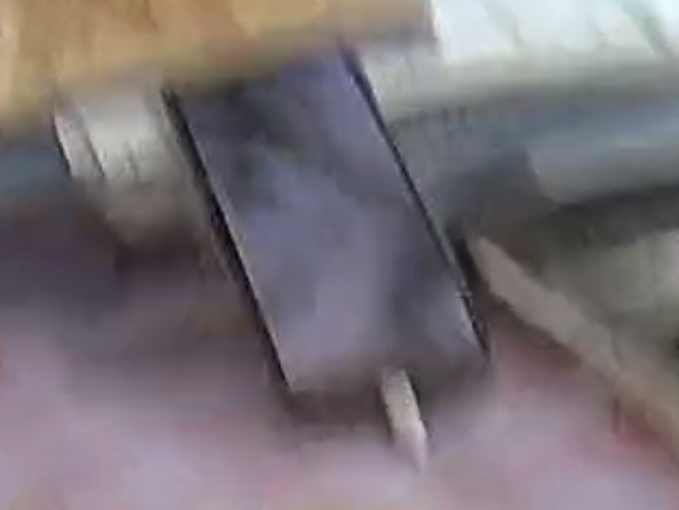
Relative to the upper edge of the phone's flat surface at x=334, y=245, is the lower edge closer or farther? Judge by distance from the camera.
closer
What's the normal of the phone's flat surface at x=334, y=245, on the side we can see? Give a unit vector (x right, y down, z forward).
x=-0.06, y=-0.60, z=-0.80
